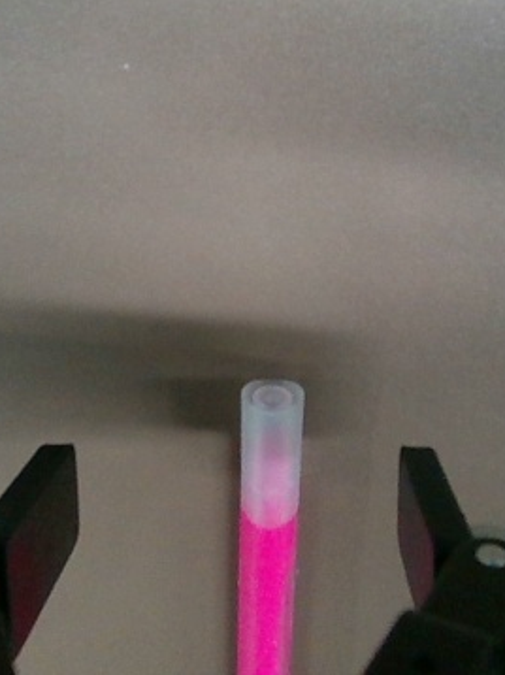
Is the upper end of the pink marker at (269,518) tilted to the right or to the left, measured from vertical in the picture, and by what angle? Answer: to the right by 1 degree
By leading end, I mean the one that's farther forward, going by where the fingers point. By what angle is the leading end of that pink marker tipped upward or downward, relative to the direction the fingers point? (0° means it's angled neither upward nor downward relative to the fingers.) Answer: downward by 75 degrees
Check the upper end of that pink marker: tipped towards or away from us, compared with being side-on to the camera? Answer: towards us
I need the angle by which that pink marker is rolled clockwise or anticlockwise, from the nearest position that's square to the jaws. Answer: clockwise by 3 degrees
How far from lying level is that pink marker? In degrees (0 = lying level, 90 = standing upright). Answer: 1 degree
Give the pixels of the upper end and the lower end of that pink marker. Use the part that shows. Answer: (272,381) and (265,674)
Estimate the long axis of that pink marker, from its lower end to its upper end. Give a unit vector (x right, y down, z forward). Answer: (0.01, -0.88, -0.48)
